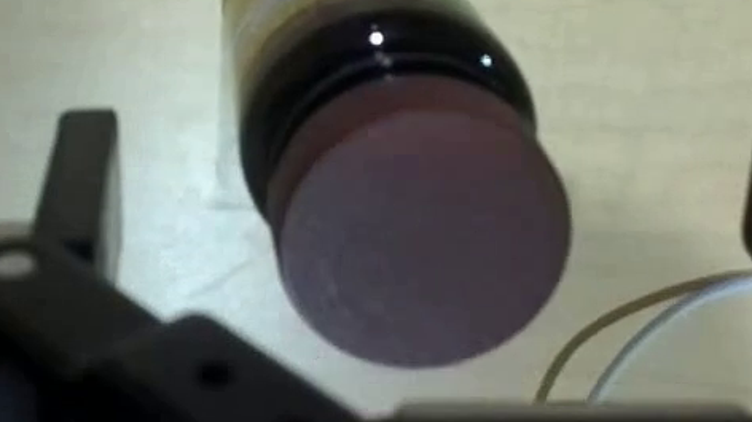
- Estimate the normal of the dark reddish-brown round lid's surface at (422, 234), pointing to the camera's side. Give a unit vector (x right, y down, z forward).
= (0.12, 0.47, -0.88)
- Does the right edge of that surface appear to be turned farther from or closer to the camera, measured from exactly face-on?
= Farther from the camera
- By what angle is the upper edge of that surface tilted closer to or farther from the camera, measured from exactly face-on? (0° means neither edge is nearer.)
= Closer to the camera by 29°
